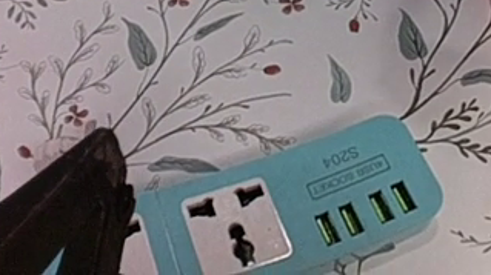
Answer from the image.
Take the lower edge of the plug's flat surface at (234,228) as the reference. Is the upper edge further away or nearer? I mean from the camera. Further away
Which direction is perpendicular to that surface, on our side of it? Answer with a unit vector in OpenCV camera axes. (-0.11, -0.37, -0.92)
